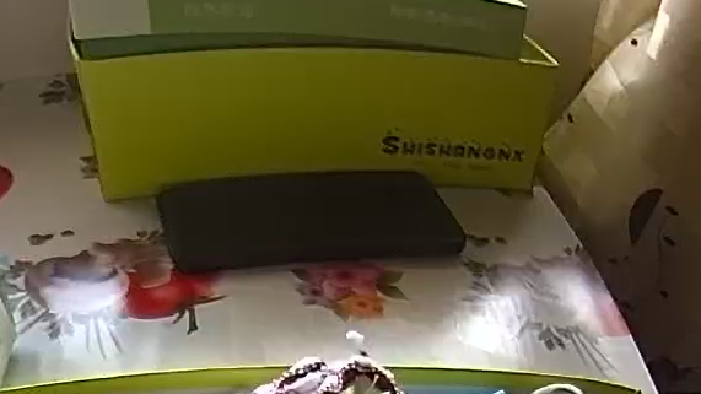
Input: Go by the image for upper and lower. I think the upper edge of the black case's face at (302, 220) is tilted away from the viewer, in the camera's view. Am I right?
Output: Yes.
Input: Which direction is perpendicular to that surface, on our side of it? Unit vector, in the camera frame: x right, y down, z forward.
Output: x=0.09, y=-0.83, z=-0.55
